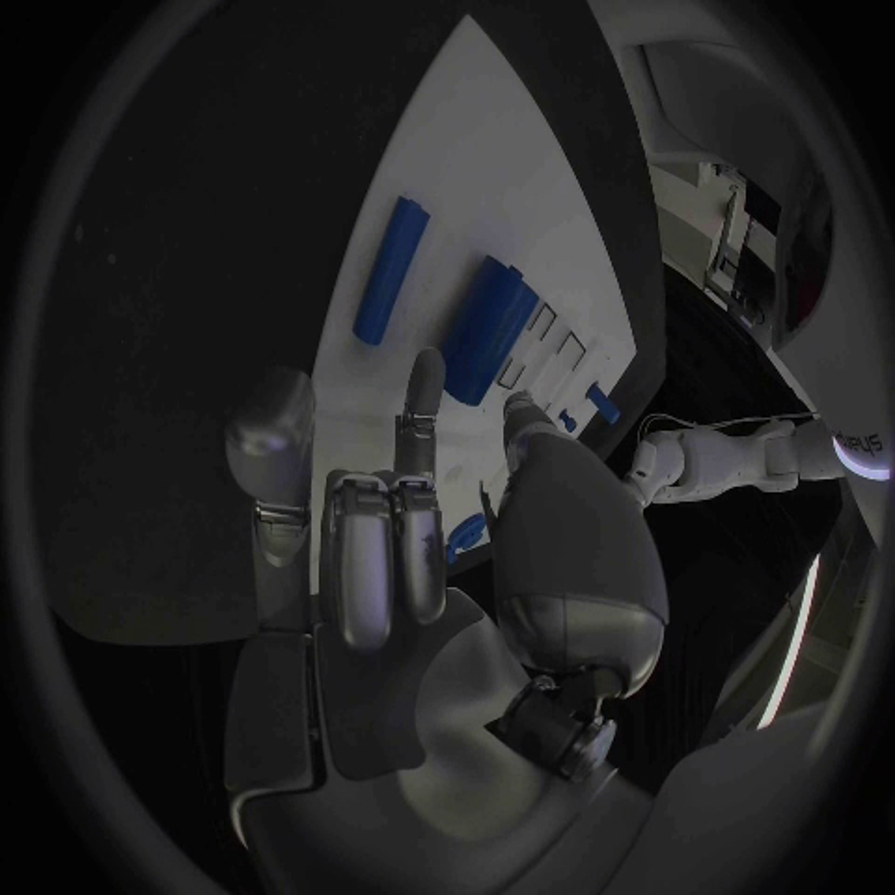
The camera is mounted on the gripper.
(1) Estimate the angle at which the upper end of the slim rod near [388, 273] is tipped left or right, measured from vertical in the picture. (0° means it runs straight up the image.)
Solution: right by 20°
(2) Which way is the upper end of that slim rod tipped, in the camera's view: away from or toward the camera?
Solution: toward
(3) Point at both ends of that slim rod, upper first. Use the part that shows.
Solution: [416, 202] and [364, 343]
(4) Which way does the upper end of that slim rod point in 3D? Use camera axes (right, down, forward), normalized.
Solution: [0.49, -0.71, -0.51]
